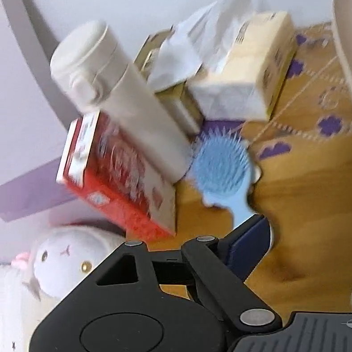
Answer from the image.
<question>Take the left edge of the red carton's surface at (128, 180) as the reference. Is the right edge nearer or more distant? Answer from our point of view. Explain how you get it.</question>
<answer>Normal (right, down, forward): (0.86, -0.21, -0.47)
Result: more distant</answer>
